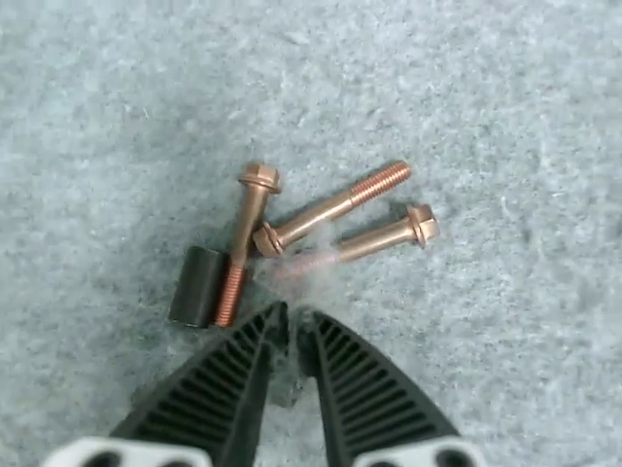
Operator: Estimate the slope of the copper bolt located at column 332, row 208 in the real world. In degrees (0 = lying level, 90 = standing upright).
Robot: 0 degrees
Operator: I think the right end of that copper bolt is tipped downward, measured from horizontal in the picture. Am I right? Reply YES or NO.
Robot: NO
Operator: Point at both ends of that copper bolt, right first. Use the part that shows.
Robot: column 409, row 166 and column 257, row 249
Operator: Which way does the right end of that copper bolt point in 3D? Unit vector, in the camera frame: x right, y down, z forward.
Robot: [0.88, -0.48, -0.04]
